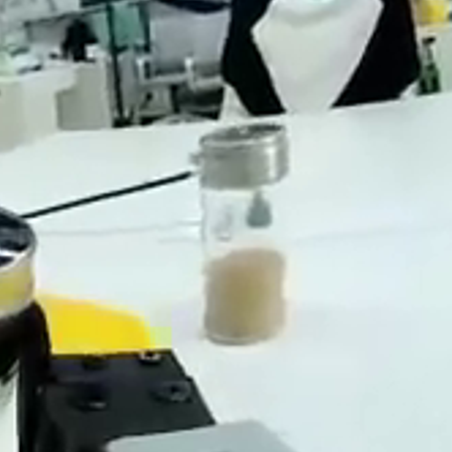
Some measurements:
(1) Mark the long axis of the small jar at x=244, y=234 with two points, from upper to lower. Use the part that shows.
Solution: x=239, y=127 and x=241, y=340
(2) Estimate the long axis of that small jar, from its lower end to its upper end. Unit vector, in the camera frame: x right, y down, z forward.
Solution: (-0.06, -0.93, -0.36)
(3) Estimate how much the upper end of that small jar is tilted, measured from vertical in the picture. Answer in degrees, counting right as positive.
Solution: -1
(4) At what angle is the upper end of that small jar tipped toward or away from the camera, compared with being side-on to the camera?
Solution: toward by 23 degrees
